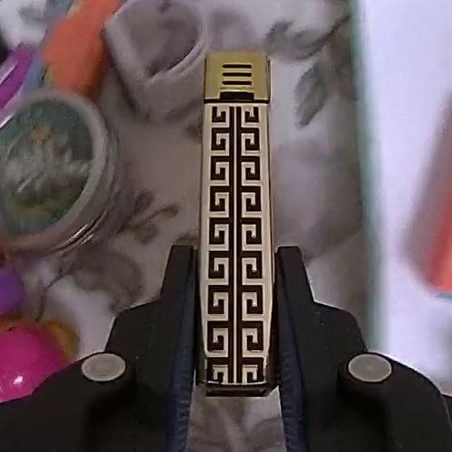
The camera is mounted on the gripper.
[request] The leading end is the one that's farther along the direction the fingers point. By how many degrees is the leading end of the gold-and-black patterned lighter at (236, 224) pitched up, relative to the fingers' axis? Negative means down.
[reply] 45
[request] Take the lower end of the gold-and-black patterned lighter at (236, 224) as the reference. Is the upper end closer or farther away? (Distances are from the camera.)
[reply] farther away
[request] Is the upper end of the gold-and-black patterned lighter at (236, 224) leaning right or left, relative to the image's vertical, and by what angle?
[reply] 0°
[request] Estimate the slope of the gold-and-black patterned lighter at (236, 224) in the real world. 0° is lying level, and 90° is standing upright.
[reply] 2°
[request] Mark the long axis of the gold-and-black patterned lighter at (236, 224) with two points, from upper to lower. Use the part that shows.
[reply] (236, 52) and (236, 395)
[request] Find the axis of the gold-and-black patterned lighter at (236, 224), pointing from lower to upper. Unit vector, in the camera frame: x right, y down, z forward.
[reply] (0.01, -0.95, 0.32)
